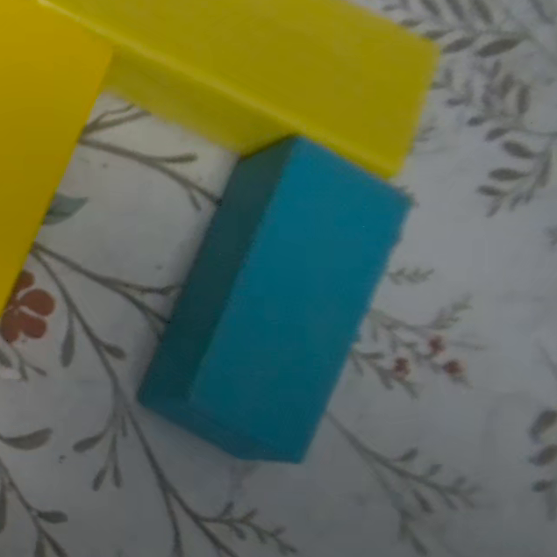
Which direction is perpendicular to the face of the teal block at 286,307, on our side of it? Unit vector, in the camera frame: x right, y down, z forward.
(0.72, -0.17, -0.67)
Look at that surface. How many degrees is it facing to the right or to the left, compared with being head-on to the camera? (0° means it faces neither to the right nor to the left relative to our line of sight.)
47 deg to the right
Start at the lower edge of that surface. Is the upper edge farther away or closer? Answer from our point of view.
farther away
